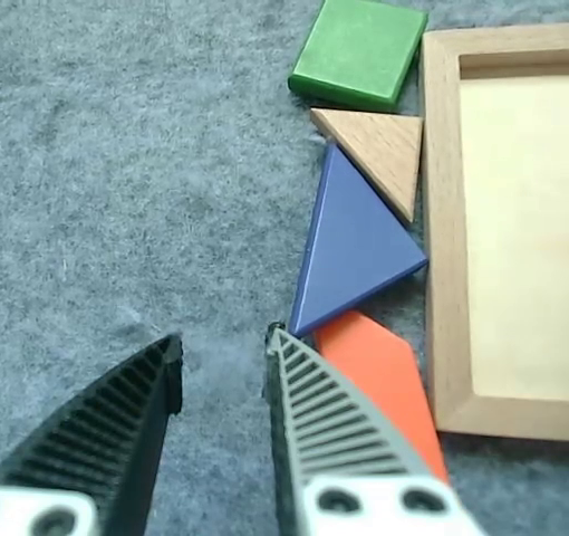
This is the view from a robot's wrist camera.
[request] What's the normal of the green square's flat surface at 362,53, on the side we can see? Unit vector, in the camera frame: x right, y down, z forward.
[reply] (-0.06, -0.25, -0.97)
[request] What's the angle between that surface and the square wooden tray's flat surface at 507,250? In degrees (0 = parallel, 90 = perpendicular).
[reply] 2°.
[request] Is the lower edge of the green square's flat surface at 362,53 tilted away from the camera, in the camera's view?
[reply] No.
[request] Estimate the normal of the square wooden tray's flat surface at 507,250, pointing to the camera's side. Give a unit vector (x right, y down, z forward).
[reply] (-0.04, -0.24, -0.97)
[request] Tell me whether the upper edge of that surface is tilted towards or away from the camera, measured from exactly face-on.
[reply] Away.
